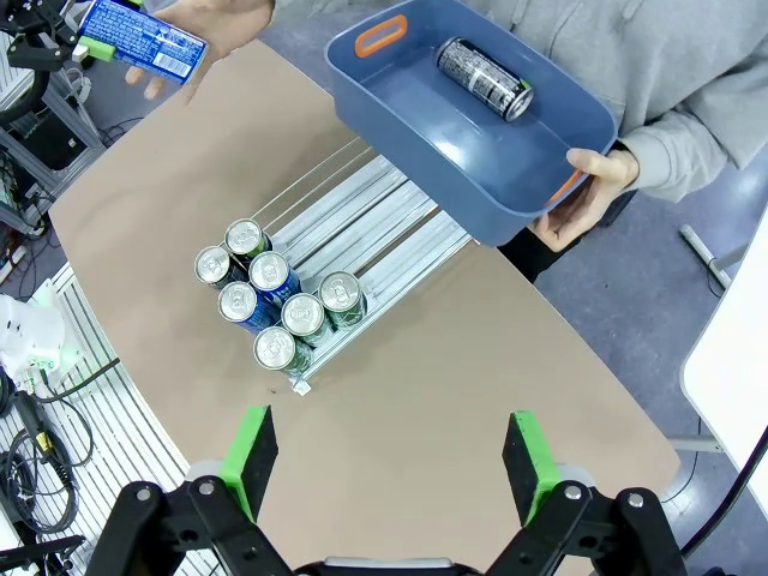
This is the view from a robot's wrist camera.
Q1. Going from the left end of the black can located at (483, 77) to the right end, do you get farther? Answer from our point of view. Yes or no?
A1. No.

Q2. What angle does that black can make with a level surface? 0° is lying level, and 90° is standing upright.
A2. 0°.

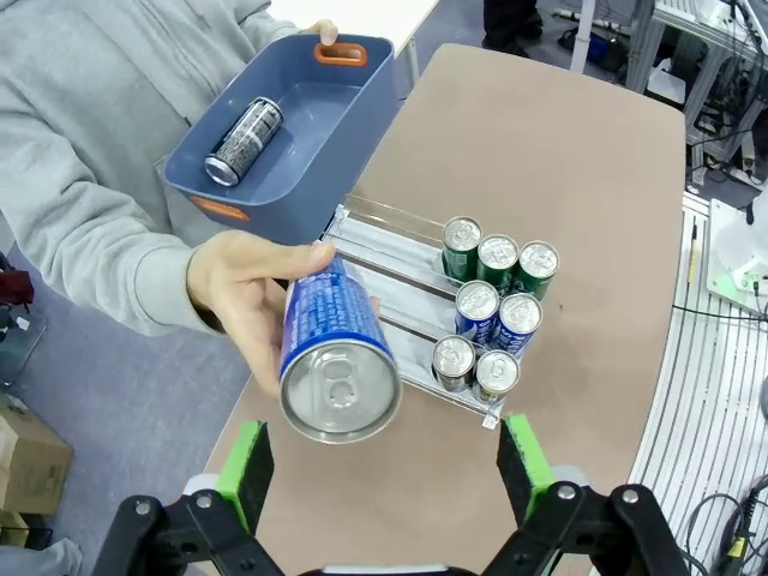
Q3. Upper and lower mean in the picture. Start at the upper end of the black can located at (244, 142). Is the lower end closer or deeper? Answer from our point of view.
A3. Closer.

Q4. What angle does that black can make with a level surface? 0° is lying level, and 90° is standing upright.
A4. 1°.

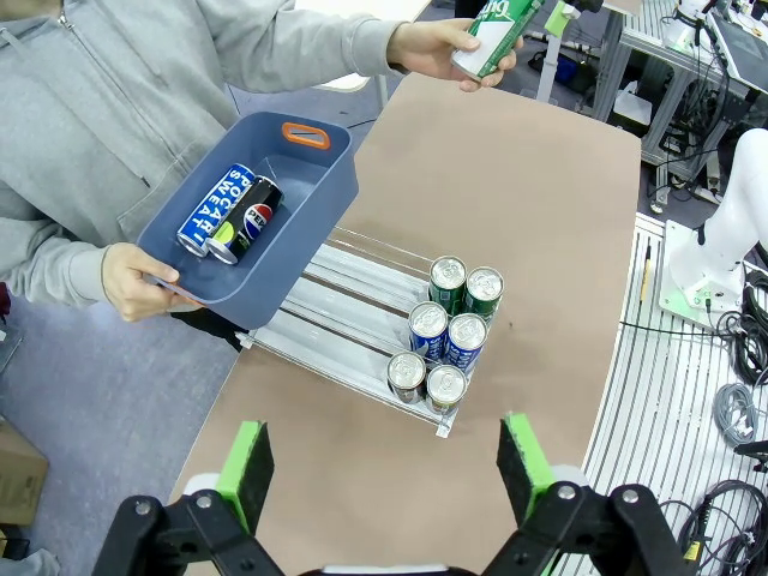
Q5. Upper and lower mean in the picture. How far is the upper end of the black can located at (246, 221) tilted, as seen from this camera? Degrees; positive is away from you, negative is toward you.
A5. 18

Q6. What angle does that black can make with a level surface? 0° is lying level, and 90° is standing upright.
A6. 1°.

